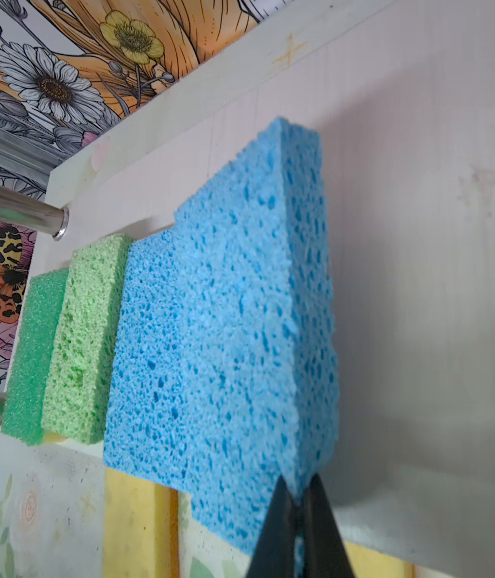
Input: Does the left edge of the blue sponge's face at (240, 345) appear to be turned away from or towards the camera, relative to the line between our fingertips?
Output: Away
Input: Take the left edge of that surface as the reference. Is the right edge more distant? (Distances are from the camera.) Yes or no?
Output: No
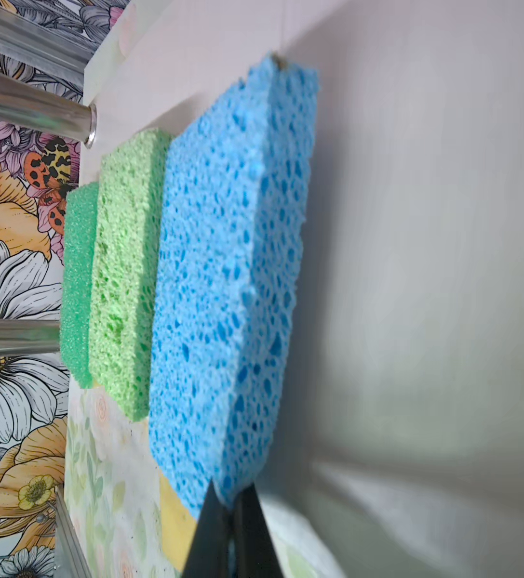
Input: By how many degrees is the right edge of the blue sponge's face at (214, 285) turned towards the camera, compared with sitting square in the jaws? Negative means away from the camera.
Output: 60
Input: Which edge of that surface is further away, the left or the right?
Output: The left edge
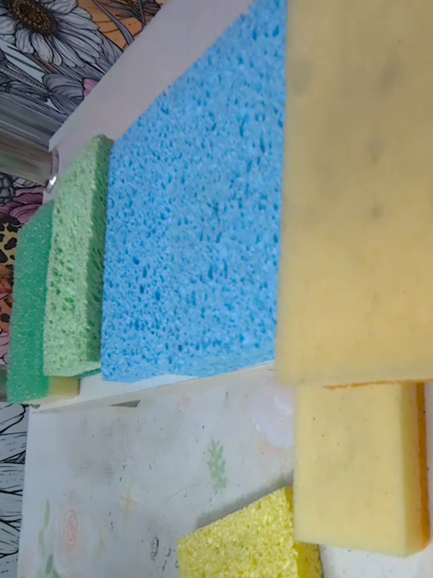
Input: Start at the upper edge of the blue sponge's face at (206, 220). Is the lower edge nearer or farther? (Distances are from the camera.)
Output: Nearer
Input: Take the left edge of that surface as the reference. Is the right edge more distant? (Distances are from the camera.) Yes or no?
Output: No
